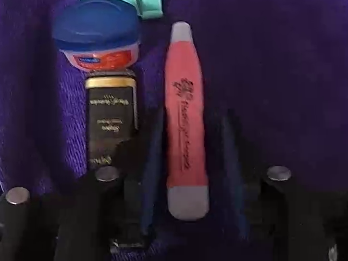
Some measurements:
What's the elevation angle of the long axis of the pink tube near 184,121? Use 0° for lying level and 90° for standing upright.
0°

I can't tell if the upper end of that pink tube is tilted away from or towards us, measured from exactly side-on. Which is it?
away

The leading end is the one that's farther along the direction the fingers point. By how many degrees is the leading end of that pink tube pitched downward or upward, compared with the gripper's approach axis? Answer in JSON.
{"direction": "up", "degrees": 46}

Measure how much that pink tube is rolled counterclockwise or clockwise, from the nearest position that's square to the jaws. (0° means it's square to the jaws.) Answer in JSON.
{"direction": "CCW", "degrees": 4}

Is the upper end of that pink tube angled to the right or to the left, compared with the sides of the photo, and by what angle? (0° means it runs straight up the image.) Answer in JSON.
{"direction": "left", "degrees": 3}

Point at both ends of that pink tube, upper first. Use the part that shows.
180,22 and 189,220

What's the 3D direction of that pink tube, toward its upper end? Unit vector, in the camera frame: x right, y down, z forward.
(-0.03, -0.98, 0.20)

